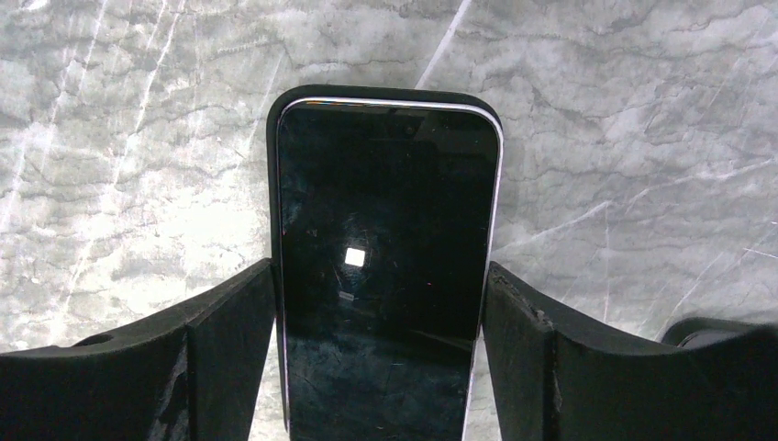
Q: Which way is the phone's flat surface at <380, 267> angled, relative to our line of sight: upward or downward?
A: Downward.
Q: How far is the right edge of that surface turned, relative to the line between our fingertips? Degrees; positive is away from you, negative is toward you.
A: -2
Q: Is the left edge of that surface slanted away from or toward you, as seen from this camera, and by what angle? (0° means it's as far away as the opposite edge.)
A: Away from me by 5 degrees.
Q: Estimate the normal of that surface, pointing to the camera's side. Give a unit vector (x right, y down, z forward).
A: (-0.06, 0.30, -0.95)
